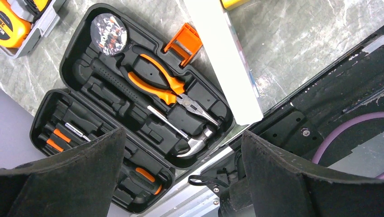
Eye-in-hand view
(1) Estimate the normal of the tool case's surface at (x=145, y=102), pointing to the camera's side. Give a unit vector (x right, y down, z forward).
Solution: [-0.16, 0.38, -0.91]
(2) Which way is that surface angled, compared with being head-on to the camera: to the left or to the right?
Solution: left
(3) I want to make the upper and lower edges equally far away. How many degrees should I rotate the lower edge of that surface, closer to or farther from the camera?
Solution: turn it closer to the camera by 22 deg
